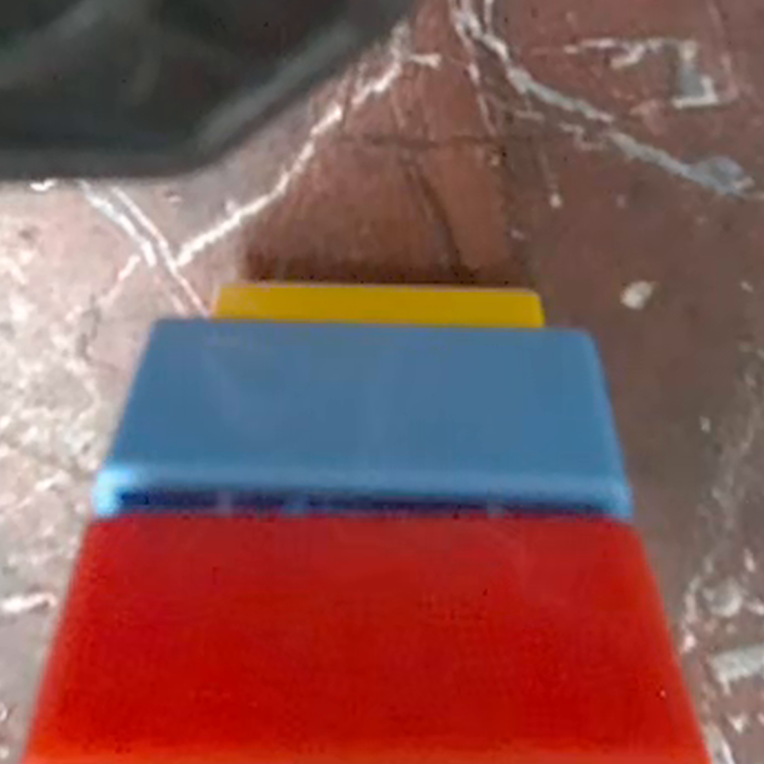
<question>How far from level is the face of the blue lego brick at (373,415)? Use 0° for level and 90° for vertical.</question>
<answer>88 degrees</answer>
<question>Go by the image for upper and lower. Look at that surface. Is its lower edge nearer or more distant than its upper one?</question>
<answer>nearer</answer>
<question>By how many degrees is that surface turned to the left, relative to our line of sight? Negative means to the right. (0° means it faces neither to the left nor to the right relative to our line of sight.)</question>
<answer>-1</answer>
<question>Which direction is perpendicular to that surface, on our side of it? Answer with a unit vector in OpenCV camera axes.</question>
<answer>(0.01, -0.88, -0.47)</answer>
